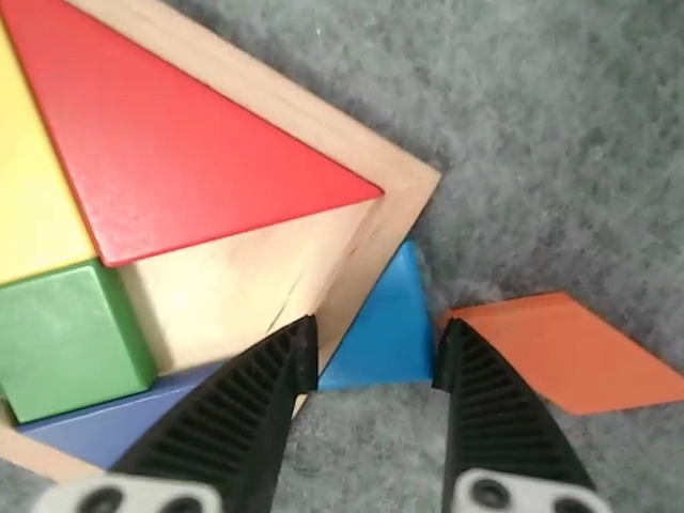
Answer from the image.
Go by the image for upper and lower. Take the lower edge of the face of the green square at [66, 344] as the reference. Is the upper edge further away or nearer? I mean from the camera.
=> Nearer.
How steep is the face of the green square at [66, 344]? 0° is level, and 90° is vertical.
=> 1°.
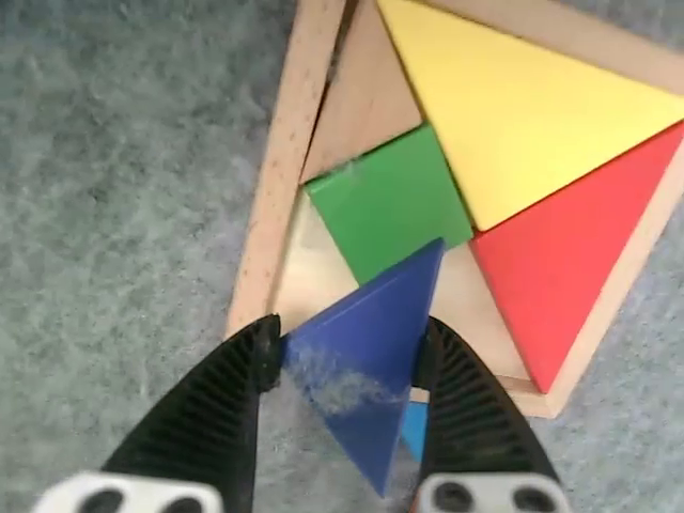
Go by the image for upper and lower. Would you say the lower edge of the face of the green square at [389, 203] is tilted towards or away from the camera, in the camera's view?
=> Away.
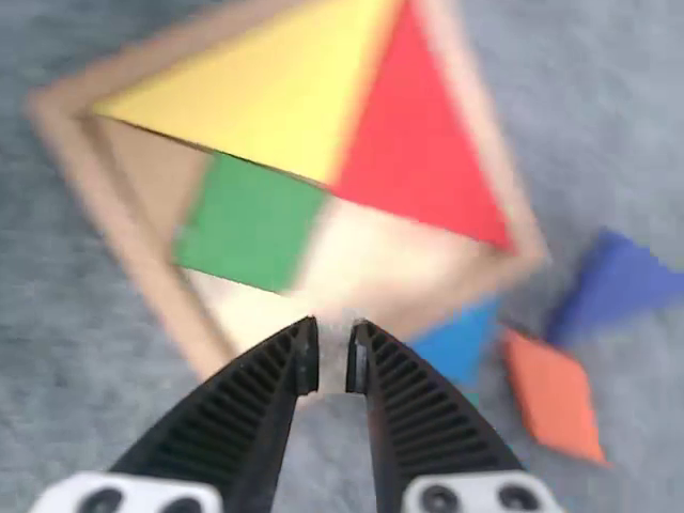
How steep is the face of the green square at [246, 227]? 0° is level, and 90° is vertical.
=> 1°.
